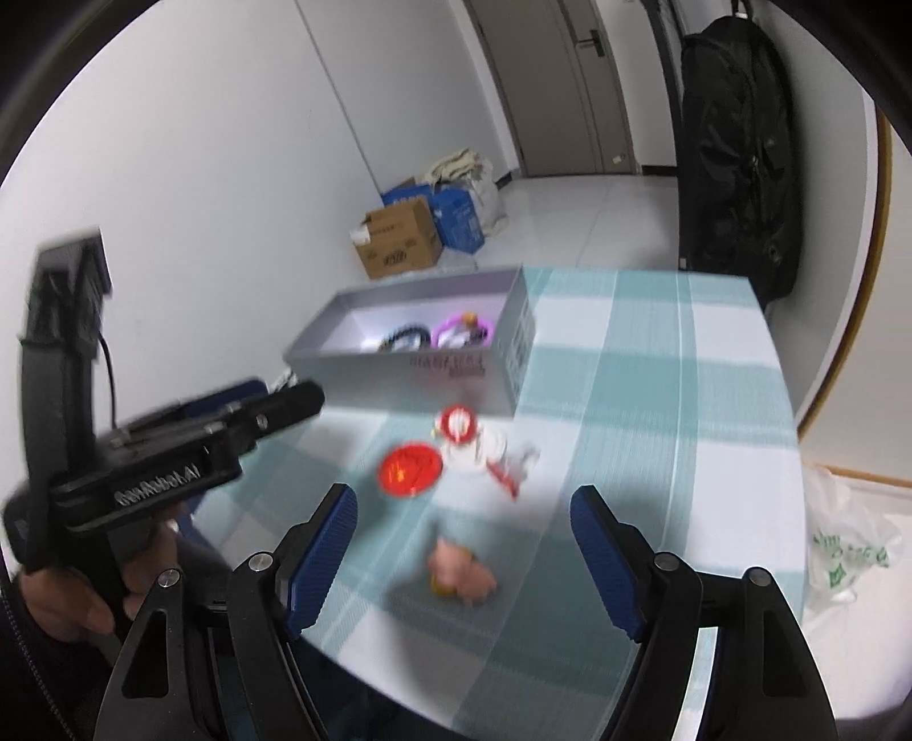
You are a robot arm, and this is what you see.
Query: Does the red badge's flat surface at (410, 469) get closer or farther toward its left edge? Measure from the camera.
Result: Farther.
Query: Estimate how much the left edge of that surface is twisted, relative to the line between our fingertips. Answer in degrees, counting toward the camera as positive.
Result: -11
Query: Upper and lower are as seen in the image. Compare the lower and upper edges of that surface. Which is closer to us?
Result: Lower.
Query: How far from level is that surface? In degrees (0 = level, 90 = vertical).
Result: 7°.
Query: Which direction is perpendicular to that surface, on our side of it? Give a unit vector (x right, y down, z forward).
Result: [-0.20, -0.78, -0.59]
